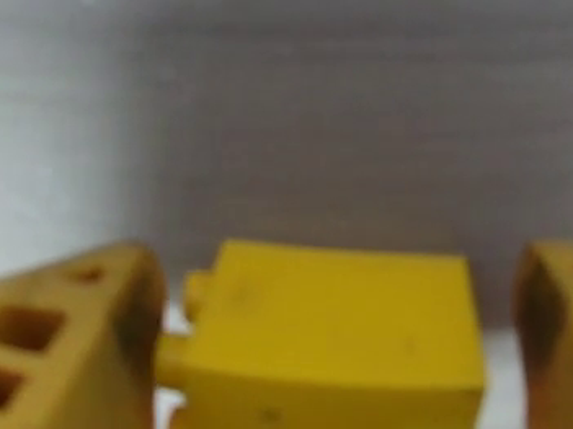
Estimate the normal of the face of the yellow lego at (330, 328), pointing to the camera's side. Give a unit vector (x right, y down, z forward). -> x=0.02, y=-0.85, z=-0.52
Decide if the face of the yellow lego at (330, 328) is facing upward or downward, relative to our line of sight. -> up
